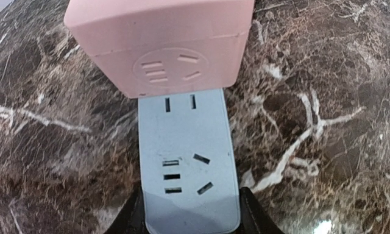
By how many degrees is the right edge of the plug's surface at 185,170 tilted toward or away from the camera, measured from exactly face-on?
6° toward
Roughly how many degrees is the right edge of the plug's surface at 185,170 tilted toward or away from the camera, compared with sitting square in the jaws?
3° toward
